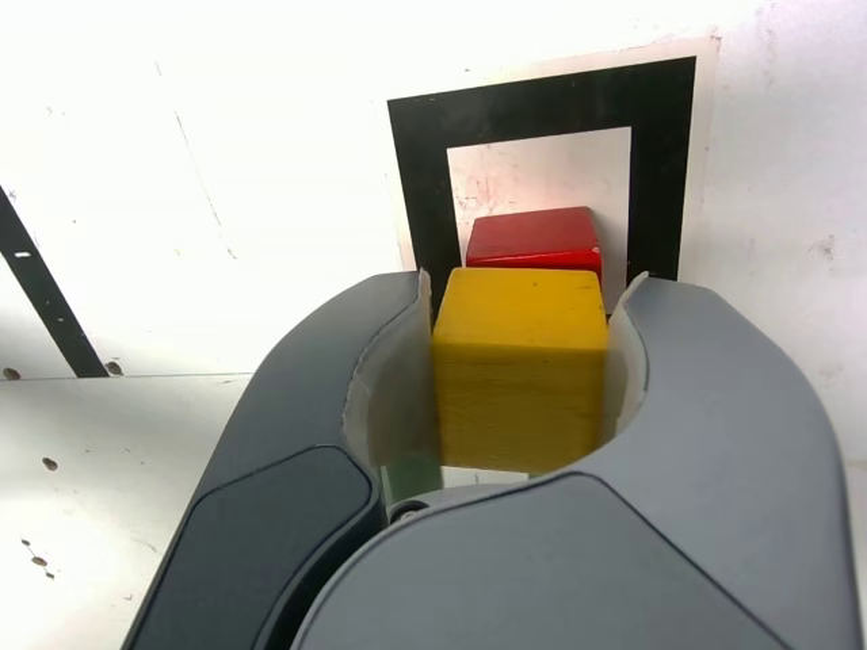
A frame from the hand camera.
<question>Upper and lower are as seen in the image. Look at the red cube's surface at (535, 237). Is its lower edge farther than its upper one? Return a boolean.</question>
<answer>False</answer>
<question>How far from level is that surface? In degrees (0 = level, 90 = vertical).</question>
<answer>90°</answer>
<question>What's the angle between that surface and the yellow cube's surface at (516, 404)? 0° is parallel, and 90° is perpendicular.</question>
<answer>85°</answer>
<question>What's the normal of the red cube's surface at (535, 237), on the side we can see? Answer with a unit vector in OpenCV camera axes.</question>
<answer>x=-0.15, y=-0.86, z=-0.49</answer>
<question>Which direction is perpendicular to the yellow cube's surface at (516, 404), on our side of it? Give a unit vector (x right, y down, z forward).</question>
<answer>x=-0.19, y=0.43, z=-0.88</answer>
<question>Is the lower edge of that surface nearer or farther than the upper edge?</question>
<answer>Farther</answer>
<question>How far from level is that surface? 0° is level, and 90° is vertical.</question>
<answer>6°</answer>
